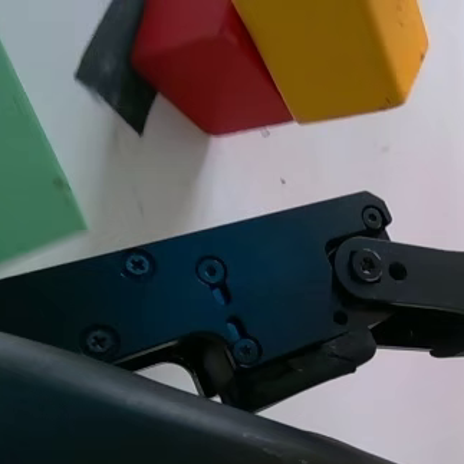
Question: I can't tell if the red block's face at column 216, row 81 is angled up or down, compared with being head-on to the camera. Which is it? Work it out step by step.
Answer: Normal (right, down, forward): x=-0.27, y=0.88, z=-0.40
Result: down

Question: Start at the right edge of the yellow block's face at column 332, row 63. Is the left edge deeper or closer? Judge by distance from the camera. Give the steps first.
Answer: Normal (right, down, forward): x=-0.37, y=0.68, z=-0.64
Result: deeper

